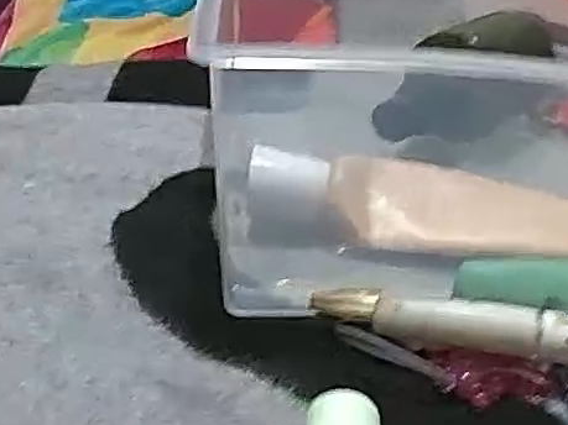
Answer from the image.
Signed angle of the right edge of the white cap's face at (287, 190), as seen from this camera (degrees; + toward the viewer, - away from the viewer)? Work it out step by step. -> Normal (right, down, forward): (0.00, 0.58, -0.82)
Result: 0
